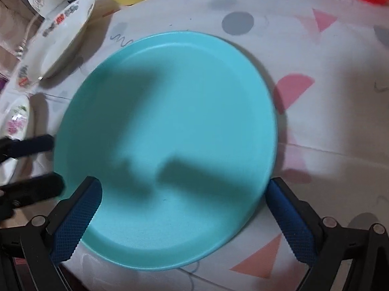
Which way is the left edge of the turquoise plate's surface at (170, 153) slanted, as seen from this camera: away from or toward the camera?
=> Away from the camera.
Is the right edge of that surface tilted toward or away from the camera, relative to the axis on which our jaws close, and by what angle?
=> Toward the camera by 22°.
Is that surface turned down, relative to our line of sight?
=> Nope.
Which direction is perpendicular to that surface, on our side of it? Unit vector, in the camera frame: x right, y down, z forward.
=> [-0.33, -0.28, -0.90]
